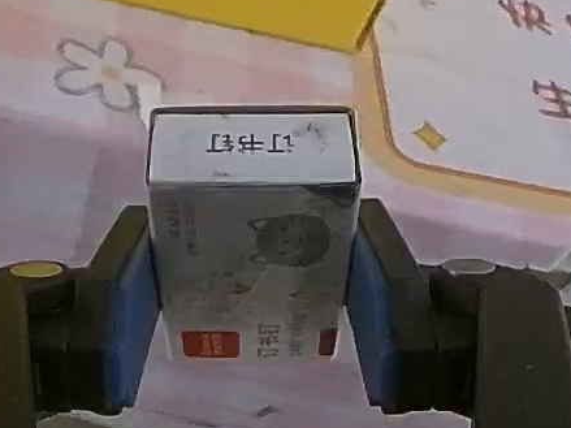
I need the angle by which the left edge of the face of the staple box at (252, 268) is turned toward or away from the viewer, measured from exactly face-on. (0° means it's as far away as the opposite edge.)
0 degrees
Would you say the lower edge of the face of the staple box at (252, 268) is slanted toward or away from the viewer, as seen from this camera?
away
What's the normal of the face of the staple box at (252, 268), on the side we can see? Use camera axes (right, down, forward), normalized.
x=0.03, y=0.66, z=-0.75
